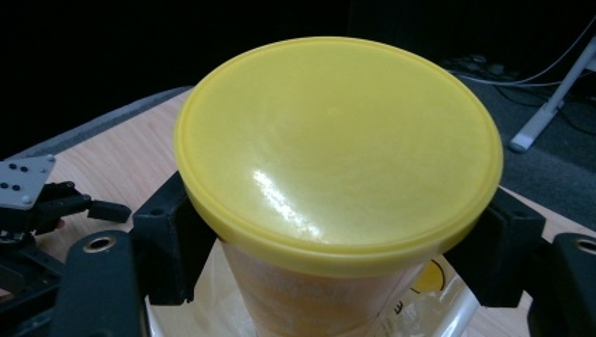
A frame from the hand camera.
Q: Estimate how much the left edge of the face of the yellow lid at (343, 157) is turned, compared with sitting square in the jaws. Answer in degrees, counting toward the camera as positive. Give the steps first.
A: Normal (right, down, forward): (0.01, -0.60, -0.80)
Line between the fingertips: (1.00, 0.01, 0.01)
Result: 0
